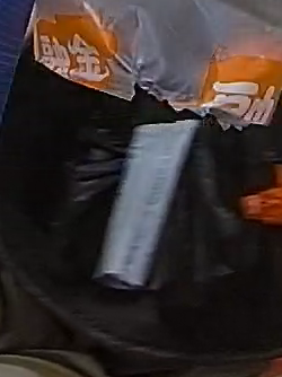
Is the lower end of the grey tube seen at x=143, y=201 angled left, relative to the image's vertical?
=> yes
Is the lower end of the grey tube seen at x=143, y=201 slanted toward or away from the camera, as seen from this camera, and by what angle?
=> 21 degrees toward
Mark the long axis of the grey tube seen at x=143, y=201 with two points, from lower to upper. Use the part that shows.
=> x=118, y=287 and x=167, y=112
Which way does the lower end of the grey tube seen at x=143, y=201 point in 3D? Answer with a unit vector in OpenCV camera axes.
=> [-0.24, 0.90, -0.36]
